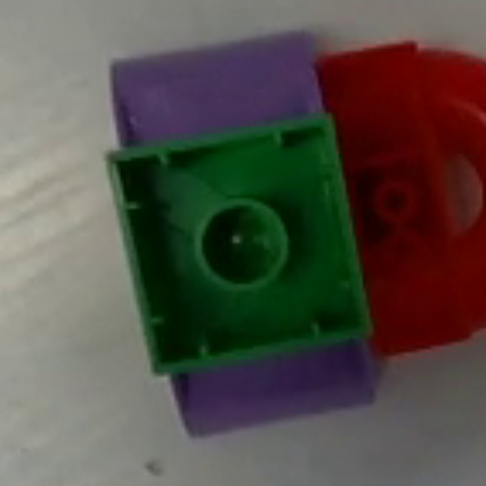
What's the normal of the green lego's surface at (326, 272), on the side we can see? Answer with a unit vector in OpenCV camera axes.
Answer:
(-0.01, -0.02, -1.00)
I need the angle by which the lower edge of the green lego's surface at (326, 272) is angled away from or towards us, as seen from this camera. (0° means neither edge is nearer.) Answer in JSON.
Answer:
{"direction": "none", "degrees": 0}
